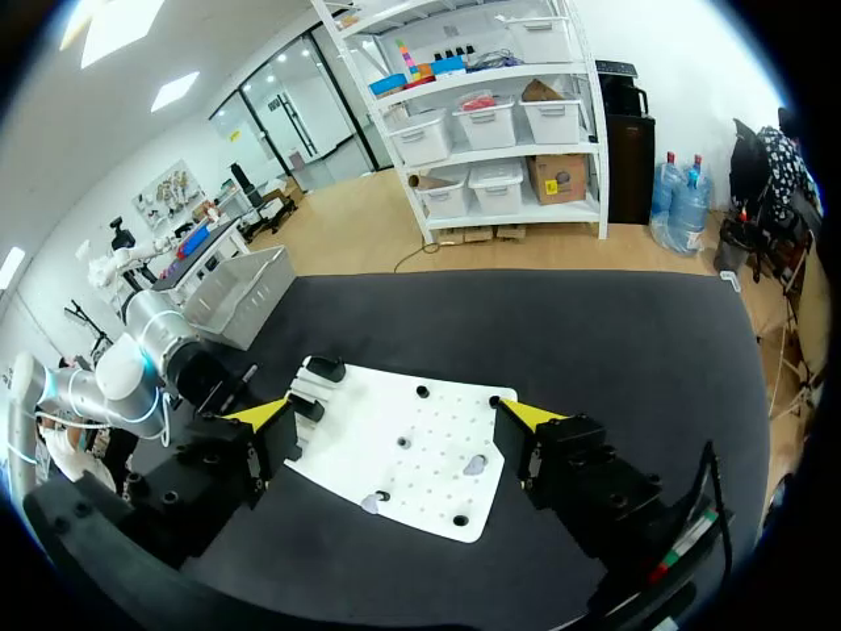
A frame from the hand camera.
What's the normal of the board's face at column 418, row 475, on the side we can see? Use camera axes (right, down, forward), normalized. [-0.31, -0.63, -0.71]
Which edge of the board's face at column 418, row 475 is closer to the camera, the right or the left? Right.
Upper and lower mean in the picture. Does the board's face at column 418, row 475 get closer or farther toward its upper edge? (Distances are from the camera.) Farther.
